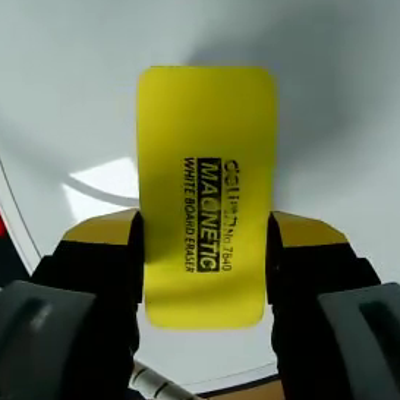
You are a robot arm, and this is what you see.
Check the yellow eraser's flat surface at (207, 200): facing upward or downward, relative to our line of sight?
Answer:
Downward
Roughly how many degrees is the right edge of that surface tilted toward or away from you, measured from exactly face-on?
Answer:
0 deg
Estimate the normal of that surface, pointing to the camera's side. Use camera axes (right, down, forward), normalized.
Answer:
[-0.02, 0.28, -0.96]
